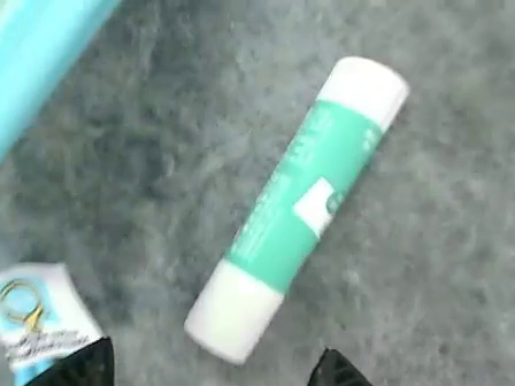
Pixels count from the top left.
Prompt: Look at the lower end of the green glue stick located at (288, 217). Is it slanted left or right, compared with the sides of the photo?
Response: Left.

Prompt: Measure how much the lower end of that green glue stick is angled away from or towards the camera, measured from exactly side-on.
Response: Towards the camera by 5 deg.

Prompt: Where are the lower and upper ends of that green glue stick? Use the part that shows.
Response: (209, 351) and (380, 64)

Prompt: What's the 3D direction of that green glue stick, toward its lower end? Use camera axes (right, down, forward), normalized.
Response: x=-0.49, y=0.87, z=-0.09

